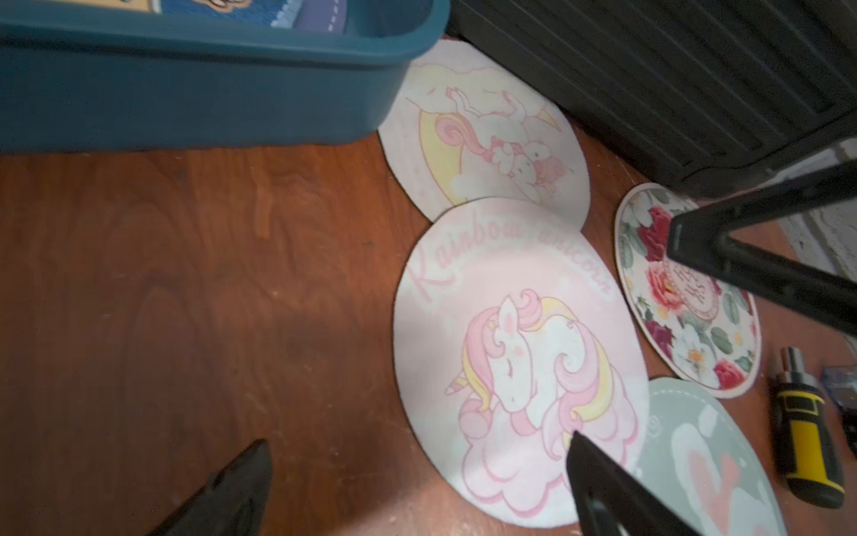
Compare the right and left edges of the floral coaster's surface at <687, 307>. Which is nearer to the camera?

Left

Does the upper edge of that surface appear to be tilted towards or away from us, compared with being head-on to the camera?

Away

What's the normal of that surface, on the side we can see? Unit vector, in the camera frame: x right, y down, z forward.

(0.35, -0.33, -0.88)

